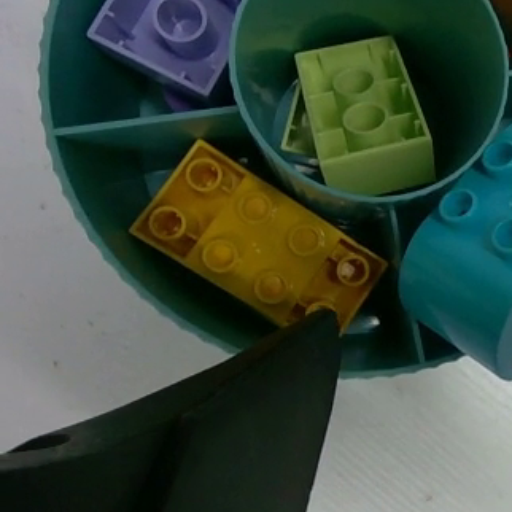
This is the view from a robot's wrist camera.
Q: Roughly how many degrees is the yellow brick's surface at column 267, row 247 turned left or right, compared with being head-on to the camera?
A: 7° left
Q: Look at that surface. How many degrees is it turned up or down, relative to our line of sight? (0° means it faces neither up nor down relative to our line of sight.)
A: 5° up
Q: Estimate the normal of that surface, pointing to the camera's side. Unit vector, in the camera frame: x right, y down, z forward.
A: x=-0.13, y=-0.08, z=-0.99
